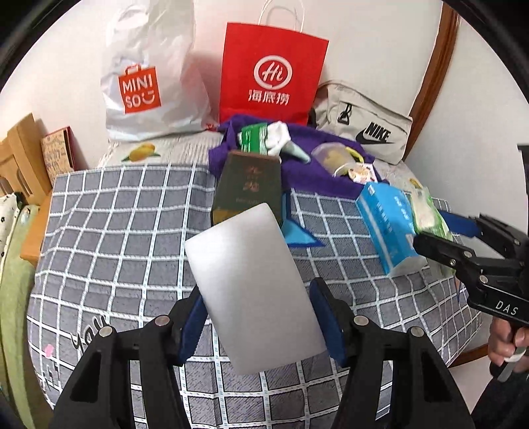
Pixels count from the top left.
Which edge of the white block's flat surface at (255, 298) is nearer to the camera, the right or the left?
Right.

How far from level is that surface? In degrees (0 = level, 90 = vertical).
32 degrees.

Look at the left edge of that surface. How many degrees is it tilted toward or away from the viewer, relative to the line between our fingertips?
Away by 7 degrees.

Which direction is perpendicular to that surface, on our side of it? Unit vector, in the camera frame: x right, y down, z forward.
(-0.09, -0.24, -0.97)

